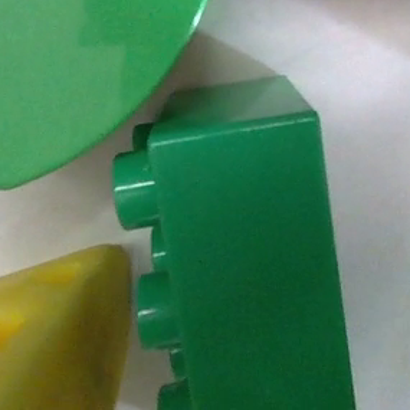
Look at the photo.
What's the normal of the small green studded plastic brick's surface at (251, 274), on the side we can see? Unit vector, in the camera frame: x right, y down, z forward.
[-0.01, 0.34, -0.94]
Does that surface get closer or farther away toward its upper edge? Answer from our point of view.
closer
